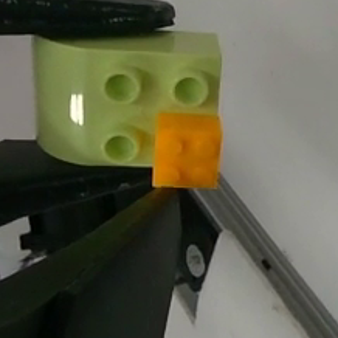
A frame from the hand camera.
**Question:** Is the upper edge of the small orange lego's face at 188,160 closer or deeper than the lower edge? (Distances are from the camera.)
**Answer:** Closer.

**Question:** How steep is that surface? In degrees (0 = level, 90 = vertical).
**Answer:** 56 deg.

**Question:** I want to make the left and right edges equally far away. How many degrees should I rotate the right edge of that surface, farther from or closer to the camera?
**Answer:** Turn it farther from the camera by 5 deg.

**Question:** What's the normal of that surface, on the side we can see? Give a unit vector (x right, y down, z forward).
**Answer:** (-0.11, 0.37, -0.92)

